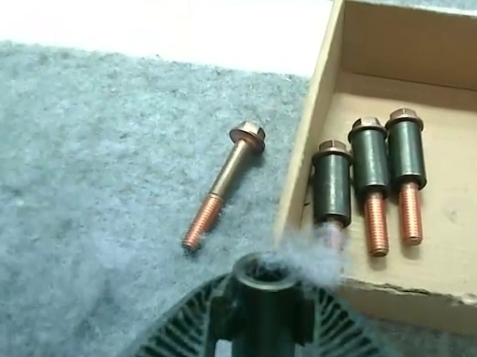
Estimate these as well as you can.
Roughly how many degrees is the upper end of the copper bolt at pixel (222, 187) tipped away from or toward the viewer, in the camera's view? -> 22° away
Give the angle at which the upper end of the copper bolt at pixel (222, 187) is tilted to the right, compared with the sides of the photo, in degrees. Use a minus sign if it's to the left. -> 28
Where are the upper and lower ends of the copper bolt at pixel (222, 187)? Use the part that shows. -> (255, 124) and (188, 250)
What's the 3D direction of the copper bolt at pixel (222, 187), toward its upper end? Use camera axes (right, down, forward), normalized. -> [0.43, -0.81, 0.40]
